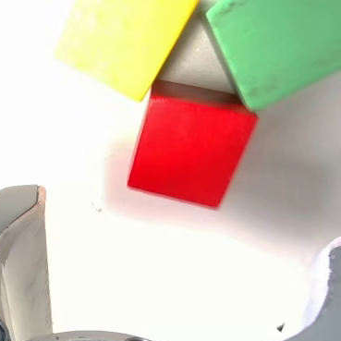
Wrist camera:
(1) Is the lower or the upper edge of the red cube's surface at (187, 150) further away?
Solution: The lower edge
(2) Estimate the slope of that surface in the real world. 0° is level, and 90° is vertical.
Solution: 1 degree
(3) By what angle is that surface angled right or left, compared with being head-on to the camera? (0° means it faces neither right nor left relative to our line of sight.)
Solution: Right by 4 degrees
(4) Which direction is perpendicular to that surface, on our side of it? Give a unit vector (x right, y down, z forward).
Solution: (0.02, 0.37, -0.93)
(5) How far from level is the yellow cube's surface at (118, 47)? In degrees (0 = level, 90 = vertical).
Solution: 1 degree
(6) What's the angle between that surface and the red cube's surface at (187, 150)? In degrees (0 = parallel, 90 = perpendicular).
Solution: 1 degree
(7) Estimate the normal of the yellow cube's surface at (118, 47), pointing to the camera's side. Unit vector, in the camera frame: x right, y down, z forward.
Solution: (0.02, 0.35, -0.94)
